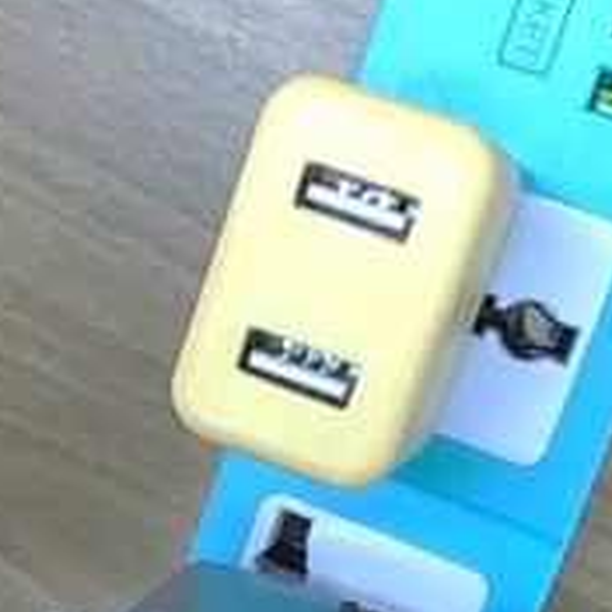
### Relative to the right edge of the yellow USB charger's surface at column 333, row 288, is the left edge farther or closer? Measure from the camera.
Farther

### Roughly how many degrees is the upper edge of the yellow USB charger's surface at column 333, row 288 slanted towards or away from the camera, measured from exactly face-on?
0 deg

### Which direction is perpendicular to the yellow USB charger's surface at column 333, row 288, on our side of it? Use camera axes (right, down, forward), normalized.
(-0.19, 0.02, -0.98)

